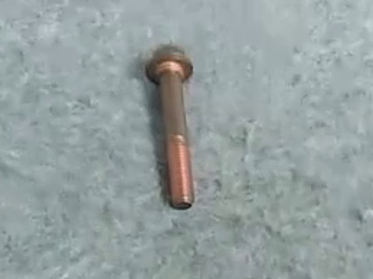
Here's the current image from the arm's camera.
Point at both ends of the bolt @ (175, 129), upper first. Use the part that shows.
(166, 45) and (182, 208)
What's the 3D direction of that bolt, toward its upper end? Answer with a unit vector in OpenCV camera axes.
[-0.07, -0.82, 0.57]
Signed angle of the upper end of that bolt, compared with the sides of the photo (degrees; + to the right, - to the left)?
-6
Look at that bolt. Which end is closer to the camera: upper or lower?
Lower.
